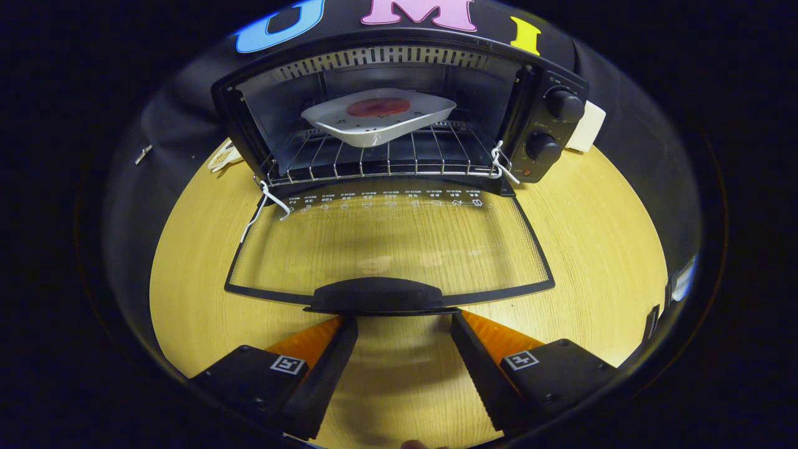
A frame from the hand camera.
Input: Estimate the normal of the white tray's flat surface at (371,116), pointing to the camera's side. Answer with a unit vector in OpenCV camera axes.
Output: [0.00, -0.50, -0.86]
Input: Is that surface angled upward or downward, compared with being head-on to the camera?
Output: up
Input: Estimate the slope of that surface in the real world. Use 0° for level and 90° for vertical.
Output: 2°
